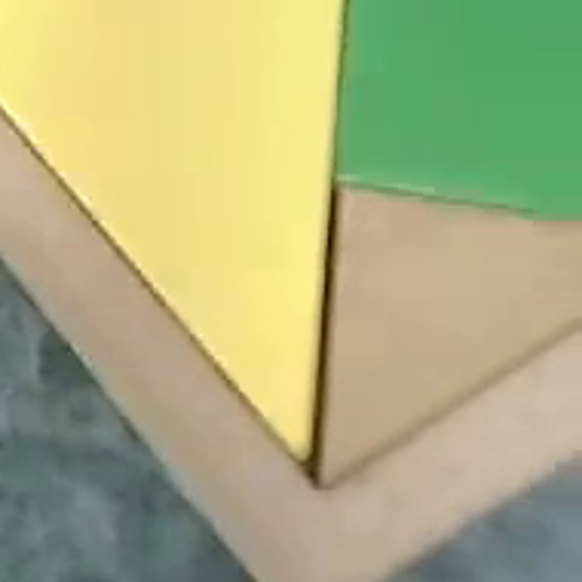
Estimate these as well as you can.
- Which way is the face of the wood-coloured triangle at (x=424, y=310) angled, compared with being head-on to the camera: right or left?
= Right.
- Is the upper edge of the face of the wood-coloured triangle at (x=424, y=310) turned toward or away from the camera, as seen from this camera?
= Away from the camera.
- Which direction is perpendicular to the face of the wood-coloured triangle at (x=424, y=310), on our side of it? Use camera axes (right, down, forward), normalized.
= [0.15, -0.28, -0.95]
